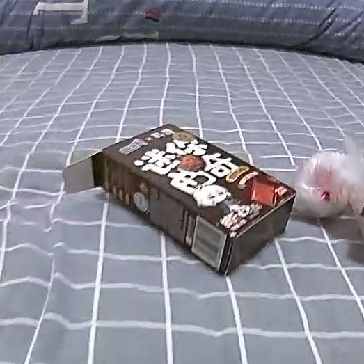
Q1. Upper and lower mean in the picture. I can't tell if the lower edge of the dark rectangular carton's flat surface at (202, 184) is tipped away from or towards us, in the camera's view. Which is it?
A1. towards

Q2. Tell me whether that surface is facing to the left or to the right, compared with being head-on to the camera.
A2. right

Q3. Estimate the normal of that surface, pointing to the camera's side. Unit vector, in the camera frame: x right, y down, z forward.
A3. x=0.09, y=-0.82, z=-0.57

